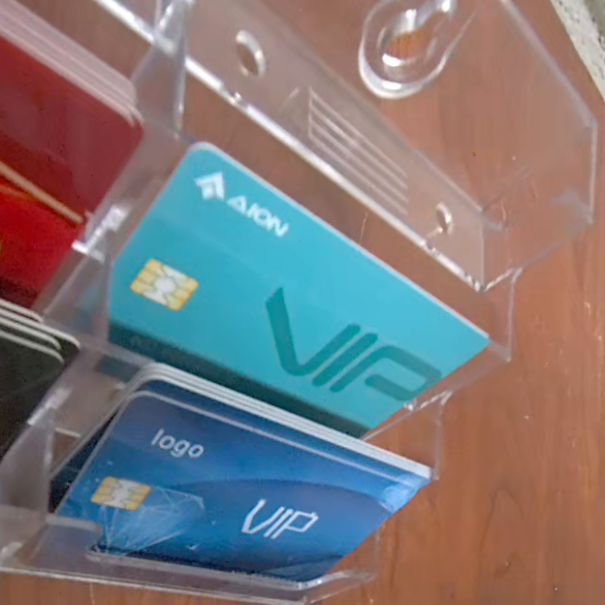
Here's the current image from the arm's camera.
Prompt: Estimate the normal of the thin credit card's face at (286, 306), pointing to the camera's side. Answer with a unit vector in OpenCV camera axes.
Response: [0.19, 0.73, -0.65]

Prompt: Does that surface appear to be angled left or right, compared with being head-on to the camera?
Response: right

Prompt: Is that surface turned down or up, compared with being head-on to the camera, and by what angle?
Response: down by 48 degrees

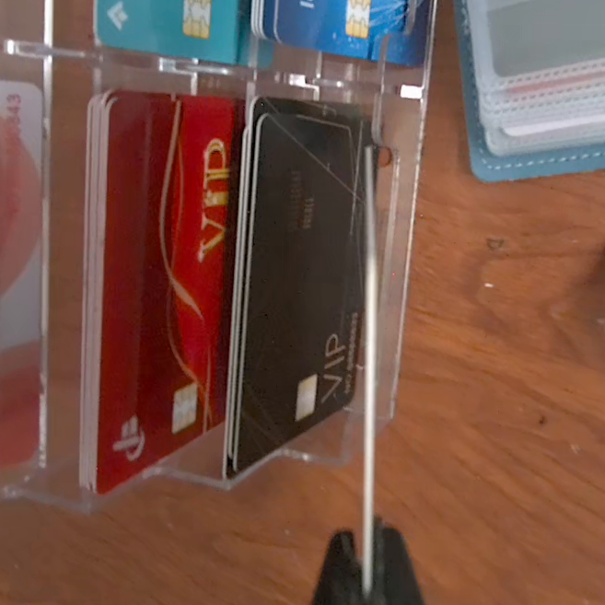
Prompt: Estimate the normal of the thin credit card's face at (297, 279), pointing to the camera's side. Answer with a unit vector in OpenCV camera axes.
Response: [0.75, 0.25, -0.61]

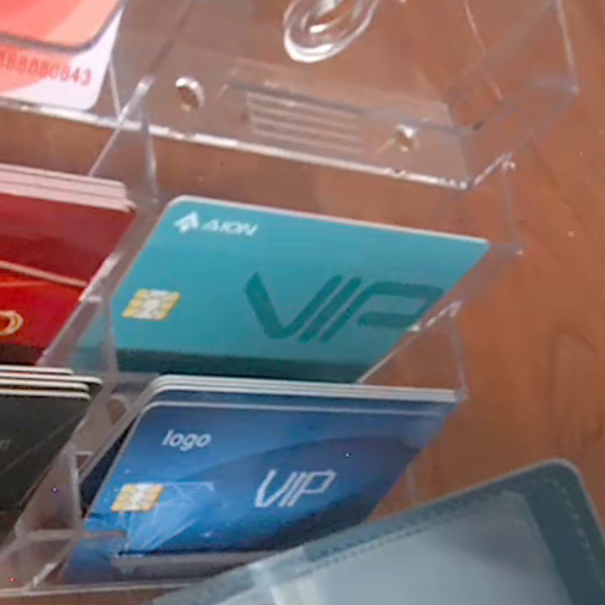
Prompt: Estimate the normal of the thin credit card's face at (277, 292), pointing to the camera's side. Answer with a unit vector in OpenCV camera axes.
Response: [0.39, 0.75, -0.53]

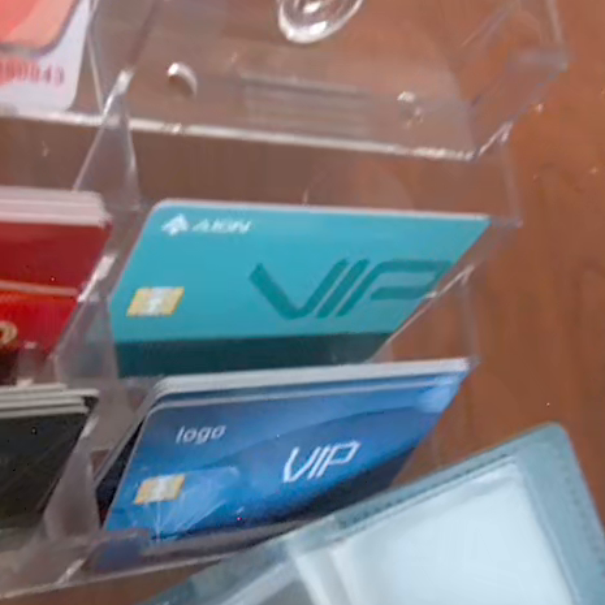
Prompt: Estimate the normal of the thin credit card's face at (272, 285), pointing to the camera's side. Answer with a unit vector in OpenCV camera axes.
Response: [0.40, 0.75, -0.53]

